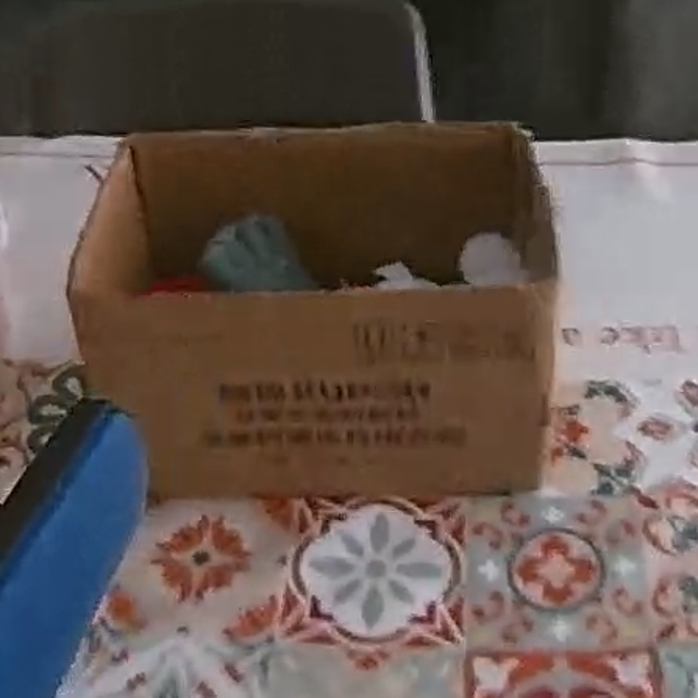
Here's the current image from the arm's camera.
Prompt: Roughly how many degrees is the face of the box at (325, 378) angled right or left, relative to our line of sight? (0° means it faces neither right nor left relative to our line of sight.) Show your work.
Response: Normal (right, down, forward): (-0.04, 0.69, -0.73)
Result: 5° left

